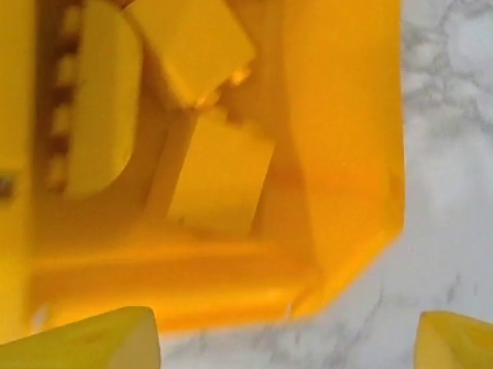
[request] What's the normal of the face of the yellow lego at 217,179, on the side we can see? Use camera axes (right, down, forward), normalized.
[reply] (0.41, 0.04, -0.91)
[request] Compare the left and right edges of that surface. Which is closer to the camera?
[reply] left
